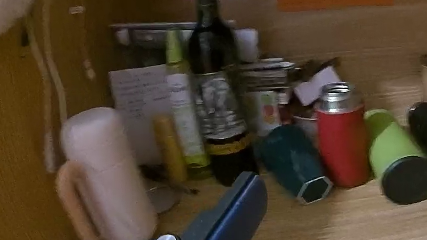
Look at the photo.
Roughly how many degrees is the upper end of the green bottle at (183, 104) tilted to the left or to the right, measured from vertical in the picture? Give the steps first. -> Ends: upper (172, 28); lower (201, 178)
Result: left by 11°
